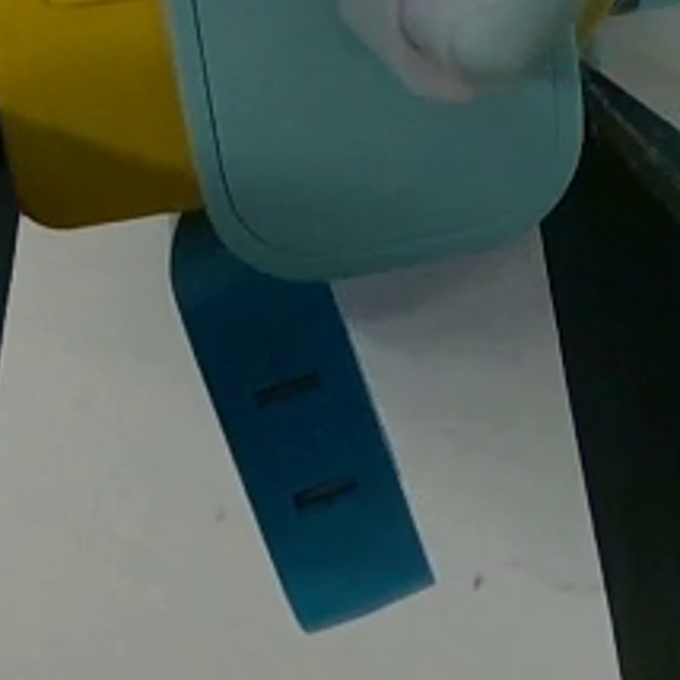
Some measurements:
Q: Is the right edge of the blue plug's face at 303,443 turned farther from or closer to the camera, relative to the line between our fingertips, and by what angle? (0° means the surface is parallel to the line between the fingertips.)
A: Farther by 2 degrees
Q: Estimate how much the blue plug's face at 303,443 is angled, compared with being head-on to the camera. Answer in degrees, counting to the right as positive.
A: 3
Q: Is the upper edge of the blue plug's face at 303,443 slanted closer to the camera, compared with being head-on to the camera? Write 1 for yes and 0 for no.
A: 1
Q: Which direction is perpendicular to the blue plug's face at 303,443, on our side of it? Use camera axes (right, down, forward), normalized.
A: [0.07, 0.41, -0.91]
